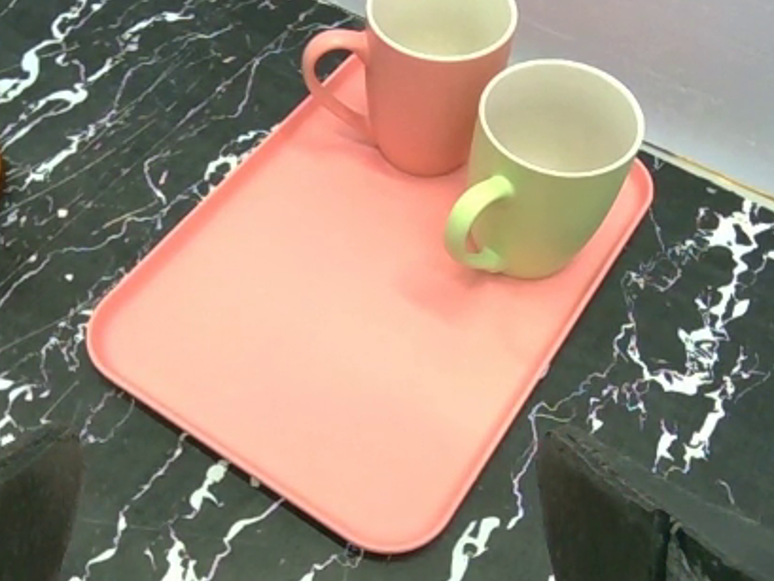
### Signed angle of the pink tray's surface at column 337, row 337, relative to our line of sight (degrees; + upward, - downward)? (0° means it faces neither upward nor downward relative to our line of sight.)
31

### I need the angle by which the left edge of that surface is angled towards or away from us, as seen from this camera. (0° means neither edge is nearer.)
1° towards us

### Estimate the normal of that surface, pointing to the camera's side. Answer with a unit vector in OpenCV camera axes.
[0.06, -0.56, -0.82]

